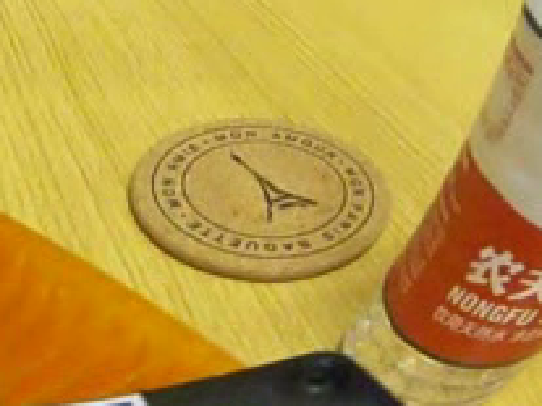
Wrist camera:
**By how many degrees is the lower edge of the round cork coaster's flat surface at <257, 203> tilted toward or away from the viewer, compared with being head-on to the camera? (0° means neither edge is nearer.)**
49° toward

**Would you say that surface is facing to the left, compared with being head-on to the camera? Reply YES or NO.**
NO

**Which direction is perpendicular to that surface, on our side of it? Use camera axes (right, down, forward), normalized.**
(0.21, -0.74, -0.64)

